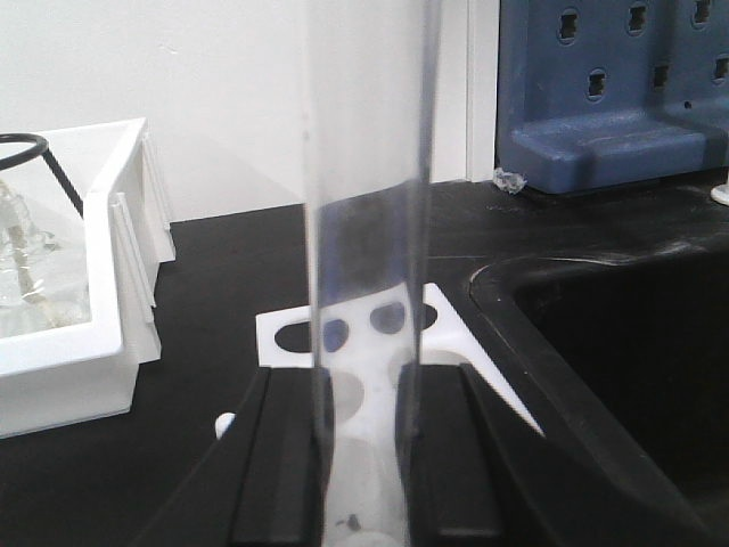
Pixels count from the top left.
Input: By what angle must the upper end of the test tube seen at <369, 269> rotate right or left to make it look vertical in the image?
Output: Turn it 1 deg left.
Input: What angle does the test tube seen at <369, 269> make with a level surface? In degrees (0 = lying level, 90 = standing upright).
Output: 78 deg.
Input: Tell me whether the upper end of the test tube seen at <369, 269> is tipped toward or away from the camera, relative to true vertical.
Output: Away from the camera.
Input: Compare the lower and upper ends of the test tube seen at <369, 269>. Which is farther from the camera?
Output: The lower end.
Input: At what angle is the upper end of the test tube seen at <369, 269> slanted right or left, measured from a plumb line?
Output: 7 deg right.
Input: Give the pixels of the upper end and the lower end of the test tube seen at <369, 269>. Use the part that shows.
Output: <374, 0> and <365, 546>
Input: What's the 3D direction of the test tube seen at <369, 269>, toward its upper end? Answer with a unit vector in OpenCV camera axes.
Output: [0.01, -0.95, -0.32]
